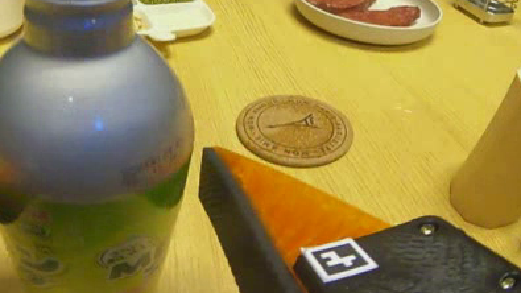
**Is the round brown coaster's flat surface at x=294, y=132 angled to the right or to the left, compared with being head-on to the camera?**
To the right.

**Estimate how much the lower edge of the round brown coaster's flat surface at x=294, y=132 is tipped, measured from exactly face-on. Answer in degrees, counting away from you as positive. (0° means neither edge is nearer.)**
-47

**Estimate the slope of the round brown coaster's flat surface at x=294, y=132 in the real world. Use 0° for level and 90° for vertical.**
2 deg.

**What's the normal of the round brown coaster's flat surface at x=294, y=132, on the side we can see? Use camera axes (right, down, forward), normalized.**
(0.15, -0.69, -0.71)

